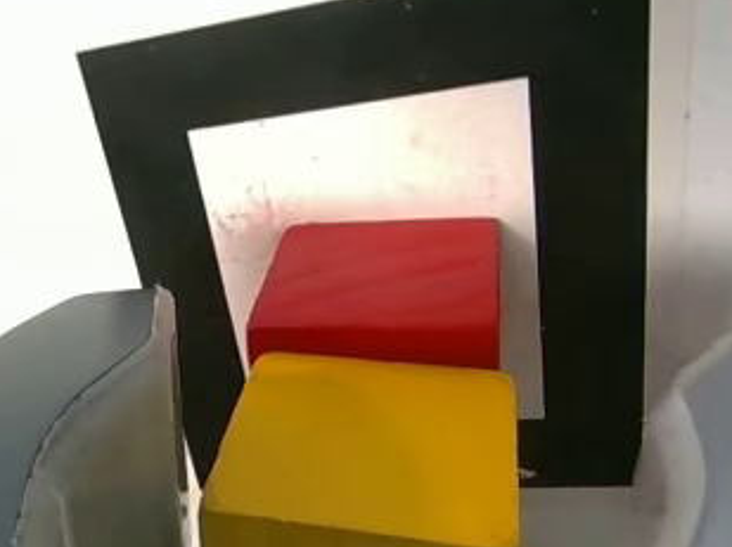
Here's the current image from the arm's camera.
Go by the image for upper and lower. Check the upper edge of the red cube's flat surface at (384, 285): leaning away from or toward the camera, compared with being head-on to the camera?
Away from the camera
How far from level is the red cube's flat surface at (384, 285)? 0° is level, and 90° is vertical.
89°
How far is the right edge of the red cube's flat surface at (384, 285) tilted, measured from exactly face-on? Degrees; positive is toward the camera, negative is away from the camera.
5
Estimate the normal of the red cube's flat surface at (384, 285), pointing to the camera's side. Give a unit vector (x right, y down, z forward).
(-0.05, -0.89, -0.46)
